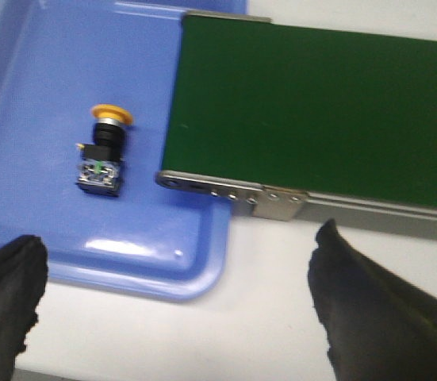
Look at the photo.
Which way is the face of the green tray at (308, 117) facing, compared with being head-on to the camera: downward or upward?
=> up
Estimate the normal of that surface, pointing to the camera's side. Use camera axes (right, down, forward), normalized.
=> (0.05, -0.34, -0.94)
